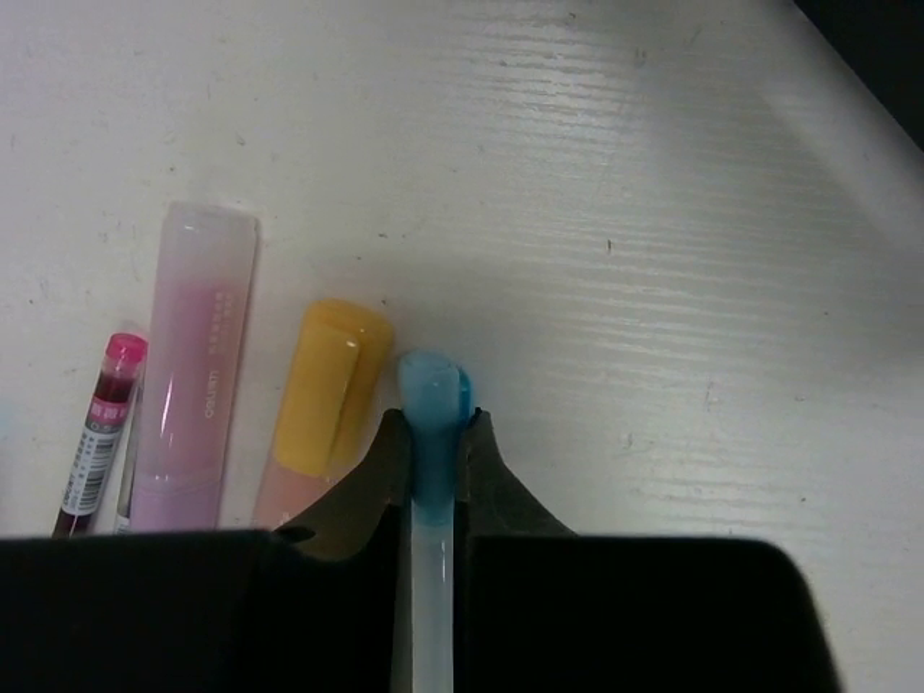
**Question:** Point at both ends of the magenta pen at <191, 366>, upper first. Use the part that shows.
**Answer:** <208, 206> and <174, 531>

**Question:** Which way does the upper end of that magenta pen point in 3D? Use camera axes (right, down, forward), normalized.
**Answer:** x=0.13, y=-0.99, z=-0.06

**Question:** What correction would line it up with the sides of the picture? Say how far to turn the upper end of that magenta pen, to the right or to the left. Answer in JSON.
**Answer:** {"turn": "left", "degrees": 6}

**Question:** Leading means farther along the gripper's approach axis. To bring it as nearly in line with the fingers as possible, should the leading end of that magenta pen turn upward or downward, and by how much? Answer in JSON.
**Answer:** {"turn": "down", "degrees": 44}

